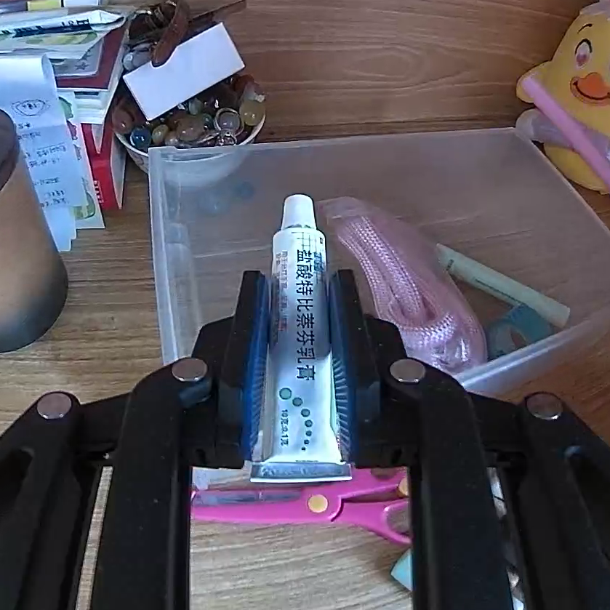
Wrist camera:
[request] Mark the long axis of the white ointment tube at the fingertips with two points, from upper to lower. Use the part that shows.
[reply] (300, 194) and (298, 484)
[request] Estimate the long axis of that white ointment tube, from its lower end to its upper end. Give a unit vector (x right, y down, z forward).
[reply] x=0.00, y=-0.81, z=0.59
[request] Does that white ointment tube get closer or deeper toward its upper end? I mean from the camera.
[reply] Deeper.
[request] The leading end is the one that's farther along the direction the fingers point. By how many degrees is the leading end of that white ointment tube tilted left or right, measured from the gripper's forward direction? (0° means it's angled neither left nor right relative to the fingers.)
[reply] 0°.
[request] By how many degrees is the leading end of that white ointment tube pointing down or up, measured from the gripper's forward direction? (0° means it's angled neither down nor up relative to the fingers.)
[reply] 22° up.
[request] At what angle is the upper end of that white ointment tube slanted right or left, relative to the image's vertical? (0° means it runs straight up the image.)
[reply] 0°.
